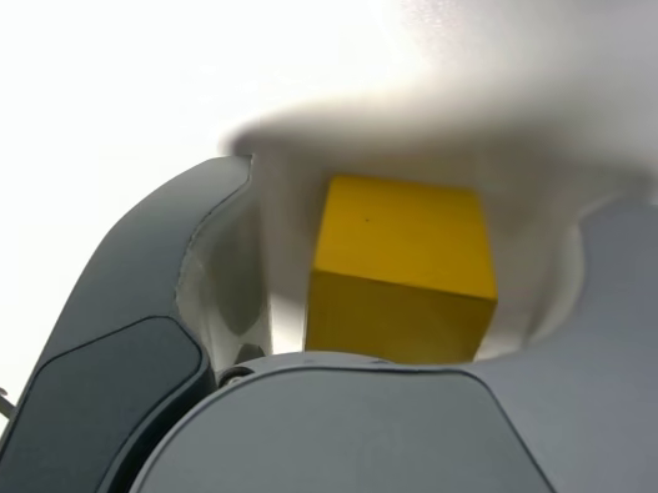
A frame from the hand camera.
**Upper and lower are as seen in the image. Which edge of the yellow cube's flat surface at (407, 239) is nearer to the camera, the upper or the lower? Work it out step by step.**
Normal (right, down, forward): [0.07, -0.71, -0.70]
Result: lower

